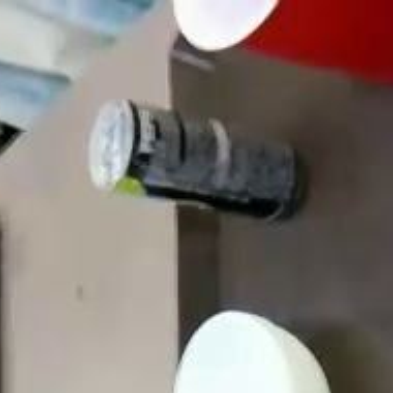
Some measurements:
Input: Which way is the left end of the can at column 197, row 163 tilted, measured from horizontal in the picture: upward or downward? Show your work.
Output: Ends: left column 89, row 141; right column 304, row 191
Result: Upward
